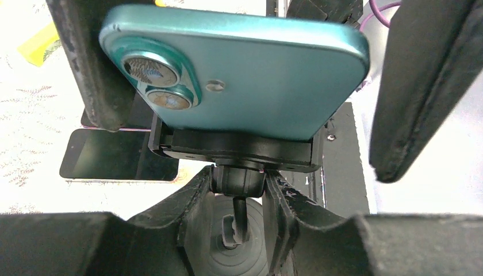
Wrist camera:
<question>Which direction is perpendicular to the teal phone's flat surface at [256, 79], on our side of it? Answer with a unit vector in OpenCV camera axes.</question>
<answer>[-0.11, 0.93, -0.36]</answer>
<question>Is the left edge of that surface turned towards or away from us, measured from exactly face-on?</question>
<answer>away</answer>
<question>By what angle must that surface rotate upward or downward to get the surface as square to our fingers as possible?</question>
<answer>turn it 19 degrees up</answer>
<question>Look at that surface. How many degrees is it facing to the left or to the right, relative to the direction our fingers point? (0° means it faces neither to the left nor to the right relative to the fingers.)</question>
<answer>6 degrees left</answer>
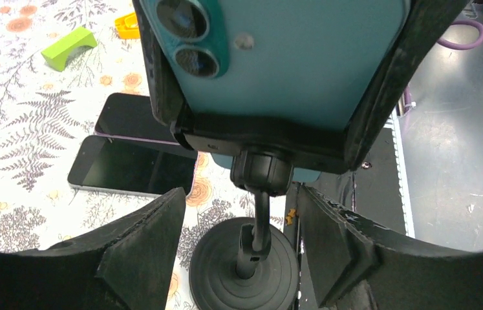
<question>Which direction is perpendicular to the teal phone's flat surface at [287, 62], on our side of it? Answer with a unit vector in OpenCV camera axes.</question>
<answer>[-0.22, 0.86, -0.46]</answer>
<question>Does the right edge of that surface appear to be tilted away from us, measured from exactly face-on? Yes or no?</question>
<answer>no</answer>
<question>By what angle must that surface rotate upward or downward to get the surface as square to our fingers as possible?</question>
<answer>turn it 12 degrees up</answer>
